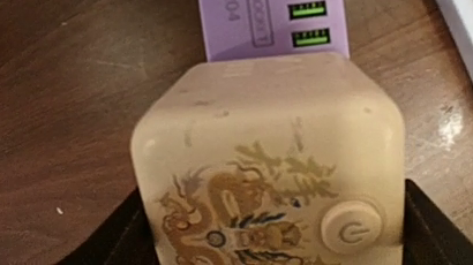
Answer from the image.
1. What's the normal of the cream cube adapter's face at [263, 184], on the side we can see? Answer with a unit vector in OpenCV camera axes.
x=-0.11, y=0.30, z=-0.95
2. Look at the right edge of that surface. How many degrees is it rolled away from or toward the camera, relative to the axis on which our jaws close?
0 degrees
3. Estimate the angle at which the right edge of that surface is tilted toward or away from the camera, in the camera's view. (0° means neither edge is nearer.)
2 degrees toward
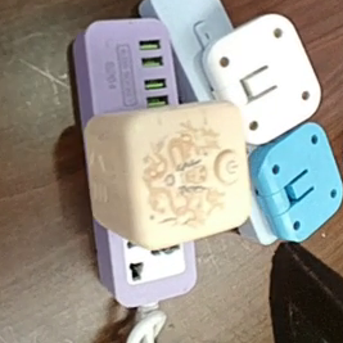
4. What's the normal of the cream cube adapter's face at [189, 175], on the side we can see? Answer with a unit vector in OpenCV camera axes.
x=0.47, y=0.08, z=-0.88
